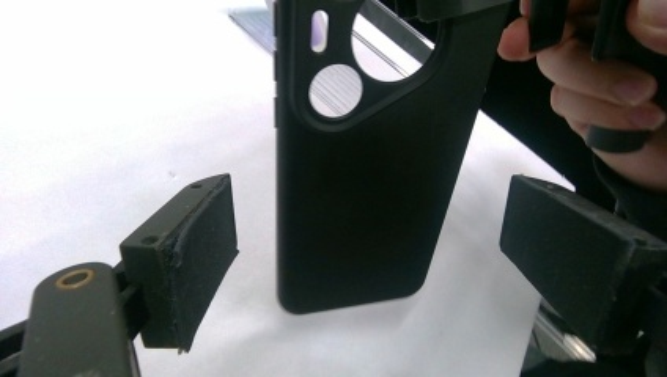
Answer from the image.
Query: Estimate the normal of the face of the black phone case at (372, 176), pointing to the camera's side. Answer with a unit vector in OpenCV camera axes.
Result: x=0.25, y=0.54, z=-0.80
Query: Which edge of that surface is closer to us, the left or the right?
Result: The left edge.
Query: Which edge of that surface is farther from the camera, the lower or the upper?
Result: The lower edge.
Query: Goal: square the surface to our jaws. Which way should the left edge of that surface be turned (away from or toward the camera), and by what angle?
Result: Turn it away from the camera by 15°.
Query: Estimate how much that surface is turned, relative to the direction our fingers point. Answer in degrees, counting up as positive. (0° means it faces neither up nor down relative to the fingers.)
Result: -17
